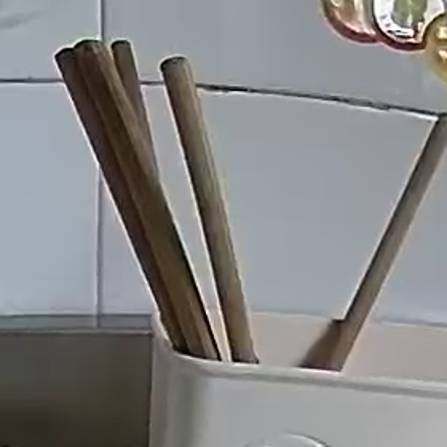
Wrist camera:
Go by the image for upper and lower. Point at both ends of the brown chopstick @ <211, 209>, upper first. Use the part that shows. <174, 57> and <244, 362>
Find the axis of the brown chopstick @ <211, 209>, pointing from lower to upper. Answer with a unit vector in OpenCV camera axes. (-0.16, -0.82, -0.56)
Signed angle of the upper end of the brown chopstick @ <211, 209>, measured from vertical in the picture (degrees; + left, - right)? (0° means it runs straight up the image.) 13
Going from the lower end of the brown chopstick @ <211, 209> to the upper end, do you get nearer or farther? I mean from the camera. Nearer.
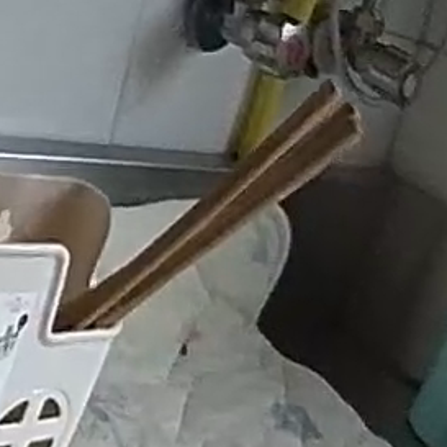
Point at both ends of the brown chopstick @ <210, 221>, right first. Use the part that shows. <352, 103> and <62, 334>
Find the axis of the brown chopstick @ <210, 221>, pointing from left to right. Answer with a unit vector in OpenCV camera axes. (0.79, -0.57, -0.24)
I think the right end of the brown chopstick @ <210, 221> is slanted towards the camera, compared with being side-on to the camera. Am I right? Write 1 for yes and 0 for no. 1
